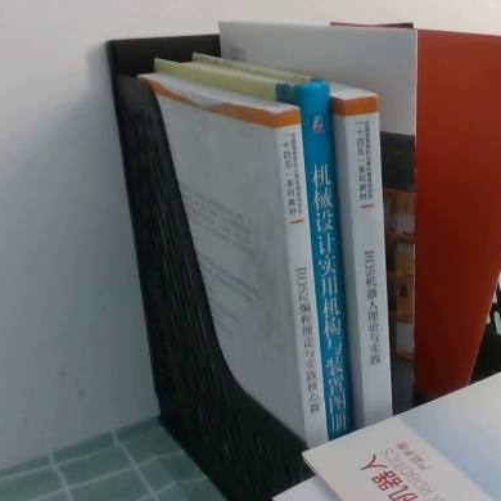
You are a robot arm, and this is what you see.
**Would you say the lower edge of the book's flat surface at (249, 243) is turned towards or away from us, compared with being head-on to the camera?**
Away.

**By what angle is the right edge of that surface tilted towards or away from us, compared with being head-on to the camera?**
Towards by 66 degrees.

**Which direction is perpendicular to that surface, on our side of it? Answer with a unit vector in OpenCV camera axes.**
(-0.89, 0.24, -0.40)

